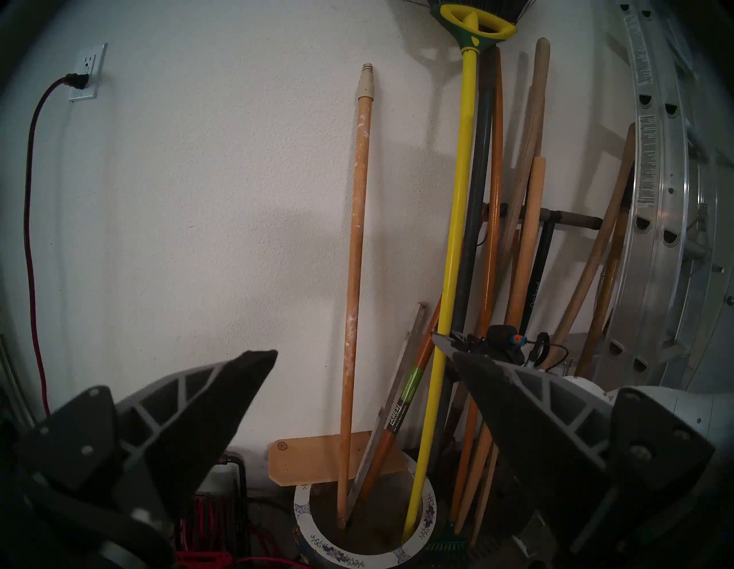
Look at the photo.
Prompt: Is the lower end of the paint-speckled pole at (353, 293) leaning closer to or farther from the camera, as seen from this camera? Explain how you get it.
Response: Ends: lower (341, 528); upper (367, 63)
Axis, upper to lower (right, down, forward): x=-0.07, y=0.98, z=0.18
Result: farther

